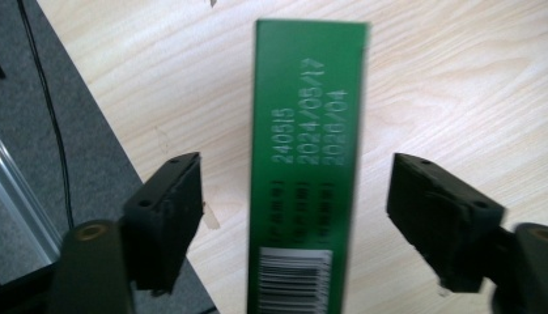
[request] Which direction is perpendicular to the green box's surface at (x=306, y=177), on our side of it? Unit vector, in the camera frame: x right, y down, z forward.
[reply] x=0.00, y=0.18, z=-0.98
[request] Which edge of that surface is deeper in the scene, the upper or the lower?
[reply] lower
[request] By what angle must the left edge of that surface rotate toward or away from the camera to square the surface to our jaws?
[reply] turn it 1° toward the camera
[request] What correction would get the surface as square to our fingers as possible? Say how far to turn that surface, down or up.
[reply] turn it 7° down
